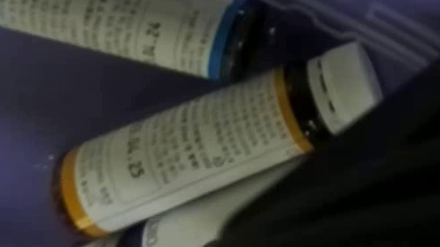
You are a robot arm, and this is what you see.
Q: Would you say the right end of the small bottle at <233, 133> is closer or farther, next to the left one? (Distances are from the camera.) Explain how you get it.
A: Ends: right <375, 73>; left <58, 207>
Axis, left to right (right, down, forward): x=0.86, y=-0.35, z=-0.36
Result: Closer
